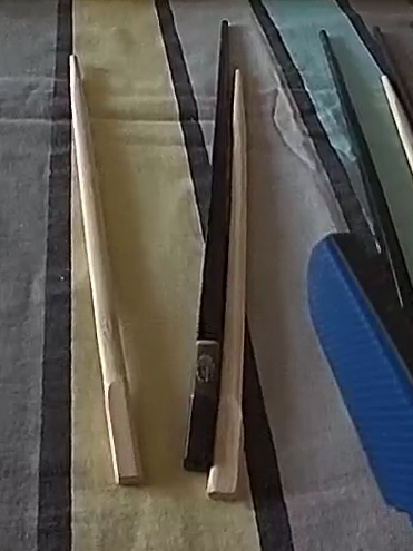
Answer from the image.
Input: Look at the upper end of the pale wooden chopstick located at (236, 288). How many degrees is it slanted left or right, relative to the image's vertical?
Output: 2° right
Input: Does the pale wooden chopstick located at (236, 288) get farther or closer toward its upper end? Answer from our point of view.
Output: farther
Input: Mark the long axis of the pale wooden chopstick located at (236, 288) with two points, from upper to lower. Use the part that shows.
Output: (238, 75) and (224, 499)
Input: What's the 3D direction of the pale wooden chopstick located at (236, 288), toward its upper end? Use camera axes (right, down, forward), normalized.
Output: x=0.05, y=-0.75, z=0.67
